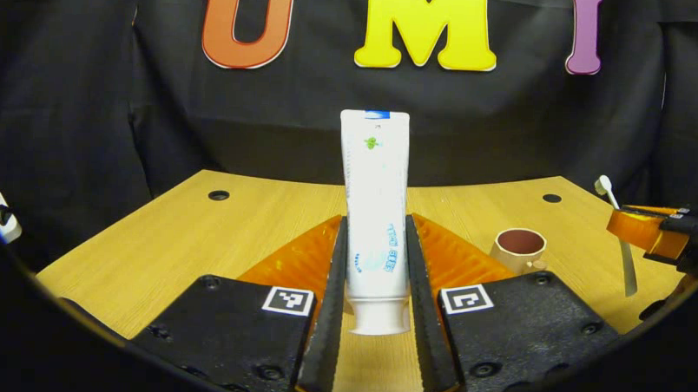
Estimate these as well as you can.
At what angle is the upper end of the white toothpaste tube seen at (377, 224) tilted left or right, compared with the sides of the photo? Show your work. Ends: upper (375, 109); lower (379, 336)
Result: 1° left.
